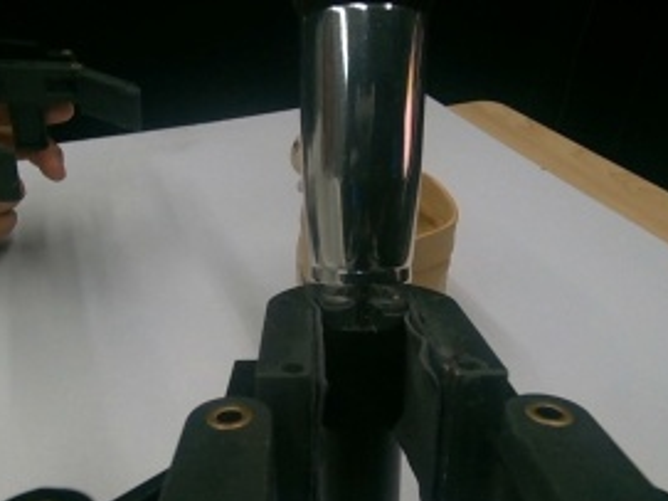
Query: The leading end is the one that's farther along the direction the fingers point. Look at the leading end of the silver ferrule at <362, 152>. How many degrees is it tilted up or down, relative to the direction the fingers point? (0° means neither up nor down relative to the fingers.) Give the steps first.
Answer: Ends: upper <362, 3>; lower <362, 285>
Axis, lower to upper (right, down, forward): [0.00, -1.00, 0.03]
Fingers: [-0.04, -0.23, 0.97]
Result: 75 deg up.
